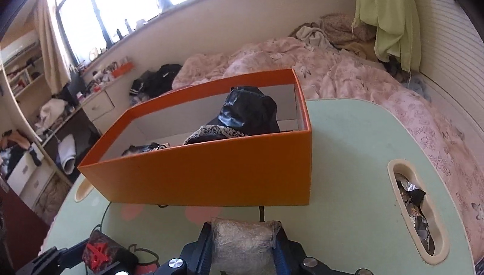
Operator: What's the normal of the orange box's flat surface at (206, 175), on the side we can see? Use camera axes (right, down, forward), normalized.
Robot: (-0.14, 0.61, -0.78)
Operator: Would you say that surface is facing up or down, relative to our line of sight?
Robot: Down
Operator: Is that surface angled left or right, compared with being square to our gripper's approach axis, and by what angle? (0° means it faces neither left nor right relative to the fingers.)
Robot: 10 degrees left
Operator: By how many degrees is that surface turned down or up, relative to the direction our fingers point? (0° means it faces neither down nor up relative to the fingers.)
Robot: 36 degrees down
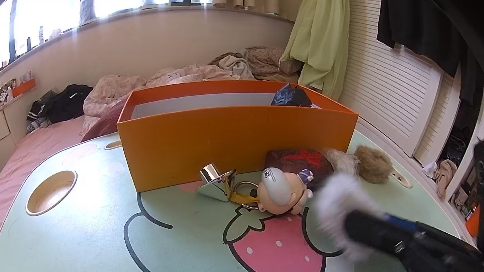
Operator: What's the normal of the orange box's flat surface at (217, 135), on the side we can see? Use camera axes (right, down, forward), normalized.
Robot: (0.35, 0.43, -0.83)
